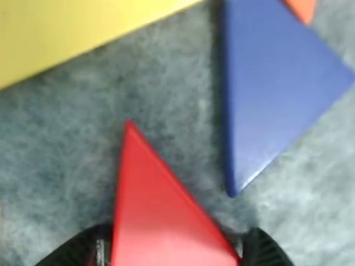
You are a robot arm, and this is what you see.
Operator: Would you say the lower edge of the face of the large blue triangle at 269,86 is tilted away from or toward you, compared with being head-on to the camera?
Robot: away
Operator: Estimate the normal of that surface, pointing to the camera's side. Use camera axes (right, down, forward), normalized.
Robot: [0.06, 0.28, -0.96]
